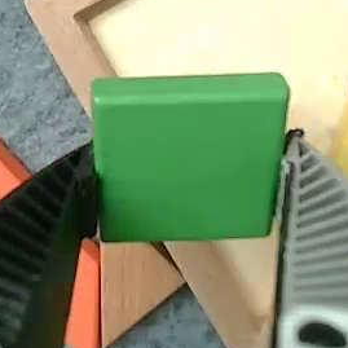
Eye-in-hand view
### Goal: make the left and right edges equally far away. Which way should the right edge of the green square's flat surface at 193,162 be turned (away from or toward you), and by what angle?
turn it toward me by 4°

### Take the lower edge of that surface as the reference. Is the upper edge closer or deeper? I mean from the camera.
closer

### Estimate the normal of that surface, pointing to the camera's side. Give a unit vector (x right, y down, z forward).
x=0.03, y=0.56, z=-0.82

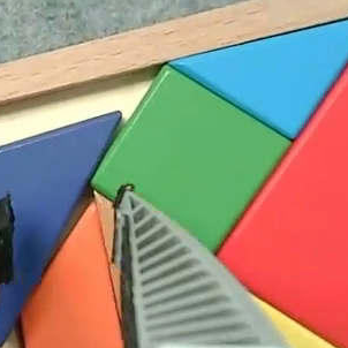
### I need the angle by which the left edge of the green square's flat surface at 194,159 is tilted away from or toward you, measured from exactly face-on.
toward by 7°

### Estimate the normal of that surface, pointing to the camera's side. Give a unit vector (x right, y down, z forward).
x=0.09, y=0.08, z=-0.99

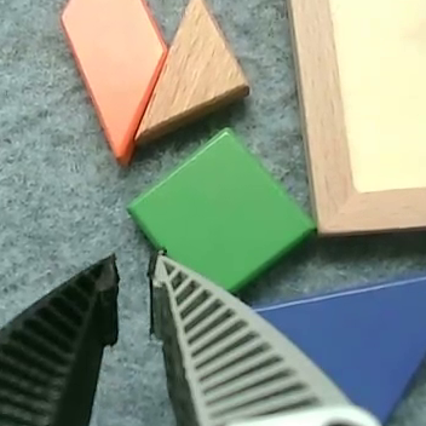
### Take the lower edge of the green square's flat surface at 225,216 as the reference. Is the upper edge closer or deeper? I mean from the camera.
deeper

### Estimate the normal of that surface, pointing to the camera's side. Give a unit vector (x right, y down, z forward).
x=-0.05, y=-0.18, z=-0.98

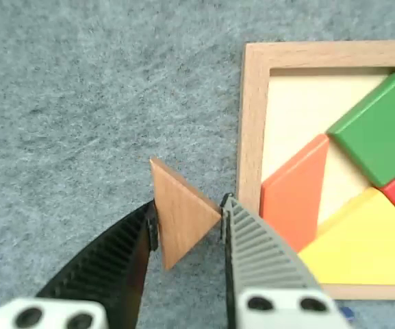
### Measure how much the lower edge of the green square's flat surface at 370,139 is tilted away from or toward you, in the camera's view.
away by 13°

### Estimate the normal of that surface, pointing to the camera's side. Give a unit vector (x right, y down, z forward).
x=0.03, y=0.26, z=-0.96

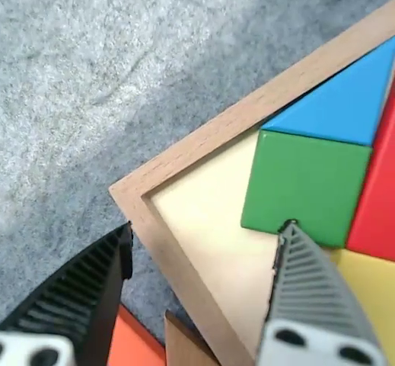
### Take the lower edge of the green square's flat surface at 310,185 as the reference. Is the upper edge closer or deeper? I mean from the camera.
closer

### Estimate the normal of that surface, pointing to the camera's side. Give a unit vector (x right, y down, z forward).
x=-0.09, y=0.17, z=-0.98

